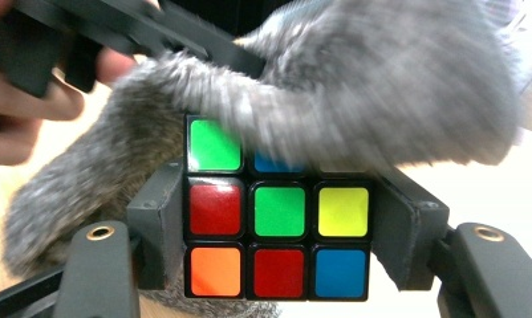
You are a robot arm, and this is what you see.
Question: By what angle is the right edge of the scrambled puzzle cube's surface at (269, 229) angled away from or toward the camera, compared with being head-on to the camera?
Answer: 3° away

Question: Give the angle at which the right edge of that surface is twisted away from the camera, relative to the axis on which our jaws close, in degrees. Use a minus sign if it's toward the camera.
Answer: -2

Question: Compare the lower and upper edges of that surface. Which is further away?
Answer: Lower

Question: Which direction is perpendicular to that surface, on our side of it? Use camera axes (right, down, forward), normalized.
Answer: x=0.03, y=0.10, z=-0.99

